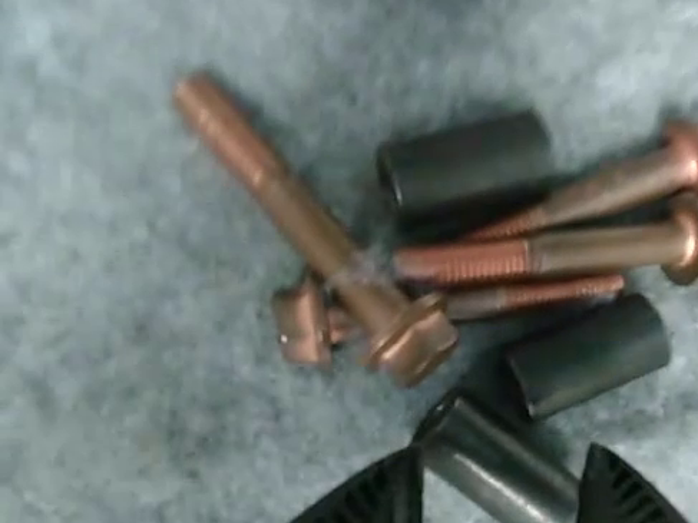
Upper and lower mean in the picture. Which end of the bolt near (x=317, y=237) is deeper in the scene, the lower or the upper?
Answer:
the upper end
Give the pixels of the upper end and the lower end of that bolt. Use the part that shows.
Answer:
(x=179, y=83) and (x=434, y=368)
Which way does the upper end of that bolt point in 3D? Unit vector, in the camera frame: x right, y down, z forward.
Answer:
x=-0.61, y=-0.69, z=0.40
